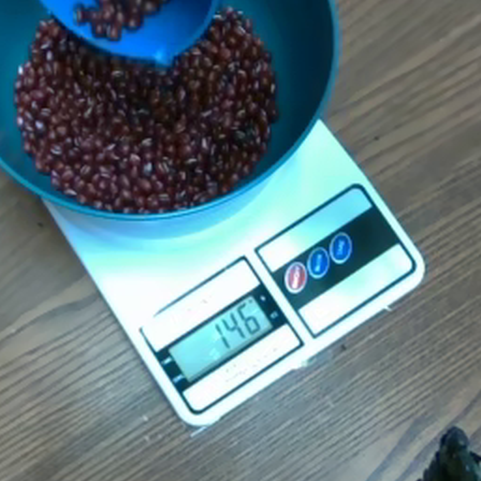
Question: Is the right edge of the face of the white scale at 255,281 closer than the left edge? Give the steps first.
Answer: Normal (right, down, forward): (0.13, -0.19, -0.97)
Result: no

